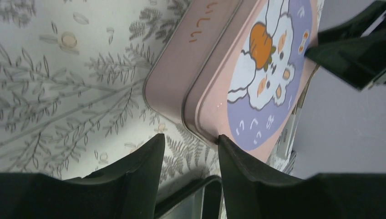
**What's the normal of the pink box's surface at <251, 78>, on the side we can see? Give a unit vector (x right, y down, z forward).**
(0.71, 0.29, -0.64)

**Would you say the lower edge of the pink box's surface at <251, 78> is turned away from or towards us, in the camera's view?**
Away from us.

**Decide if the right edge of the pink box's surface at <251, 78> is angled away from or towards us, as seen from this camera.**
Away from us.

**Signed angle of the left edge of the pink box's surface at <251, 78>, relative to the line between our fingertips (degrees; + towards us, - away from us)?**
46

